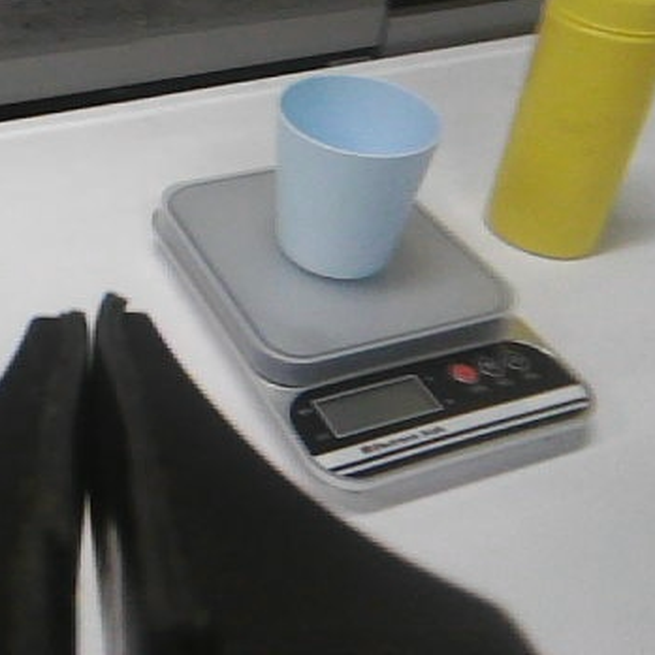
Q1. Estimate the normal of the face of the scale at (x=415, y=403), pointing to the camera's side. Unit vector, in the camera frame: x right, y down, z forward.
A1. [0.23, -0.65, -0.72]

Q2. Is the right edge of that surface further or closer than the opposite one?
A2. Further.

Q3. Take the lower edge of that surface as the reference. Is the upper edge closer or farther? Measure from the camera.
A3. Farther.

